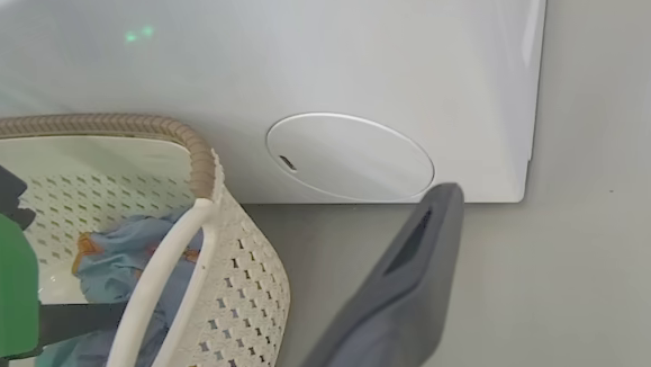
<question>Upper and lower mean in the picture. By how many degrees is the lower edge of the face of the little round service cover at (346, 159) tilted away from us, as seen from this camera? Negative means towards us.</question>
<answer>60</answer>
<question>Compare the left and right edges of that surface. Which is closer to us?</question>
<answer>right</answer>
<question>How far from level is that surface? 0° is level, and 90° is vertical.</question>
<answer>90 deg</answer>
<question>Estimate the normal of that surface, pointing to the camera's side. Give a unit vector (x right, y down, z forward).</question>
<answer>[-0.25, 0.86, -0.44]</answer>
